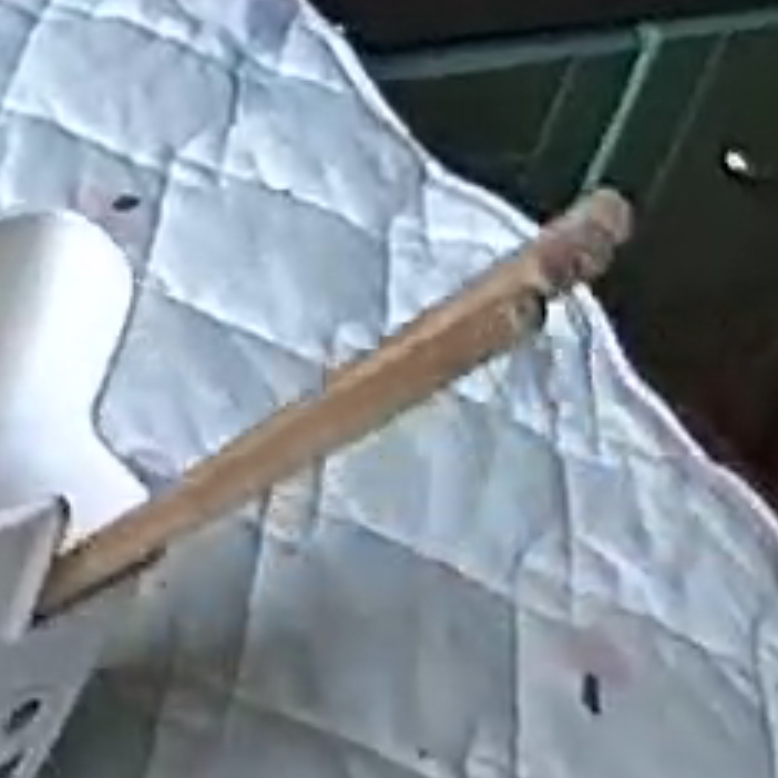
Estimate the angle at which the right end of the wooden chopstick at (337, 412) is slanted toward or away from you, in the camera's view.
toward by 42°
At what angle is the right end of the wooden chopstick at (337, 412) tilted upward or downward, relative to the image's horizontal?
up by 33°
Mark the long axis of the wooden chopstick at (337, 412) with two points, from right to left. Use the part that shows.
(633, 212) and (31, 598)
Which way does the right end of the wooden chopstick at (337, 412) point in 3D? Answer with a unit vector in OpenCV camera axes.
[0.66, -0.40, -0.63]
